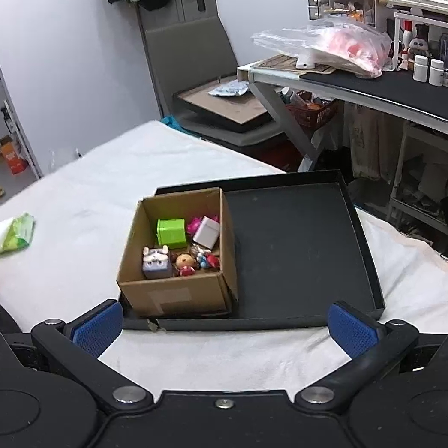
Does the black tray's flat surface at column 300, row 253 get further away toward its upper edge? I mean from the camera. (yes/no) Yes
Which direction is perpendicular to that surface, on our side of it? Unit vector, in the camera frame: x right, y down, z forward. x=-0.15, y=-0.73, z=-0.66
